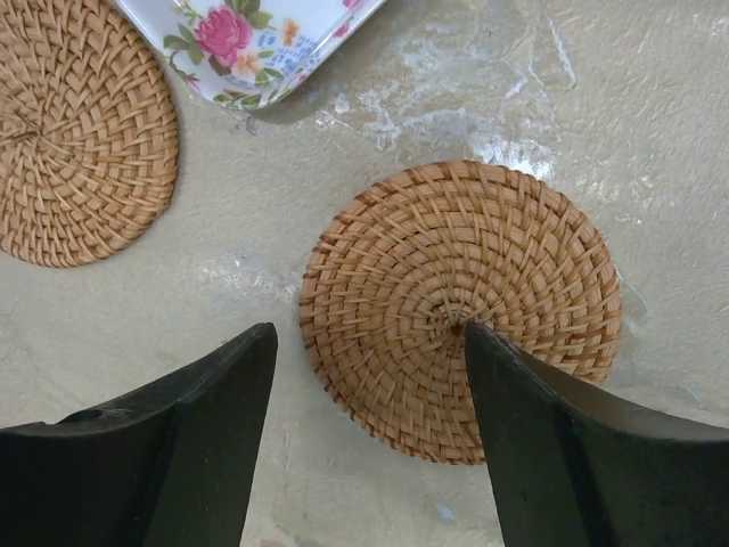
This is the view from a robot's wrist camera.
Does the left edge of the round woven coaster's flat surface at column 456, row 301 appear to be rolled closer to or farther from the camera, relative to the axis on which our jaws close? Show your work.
Normal (right, down, forward): (-0.18, 0.20, -0.96)
Line between the fingertips: (1.00, 0.00, -0.02)
Result: Farther
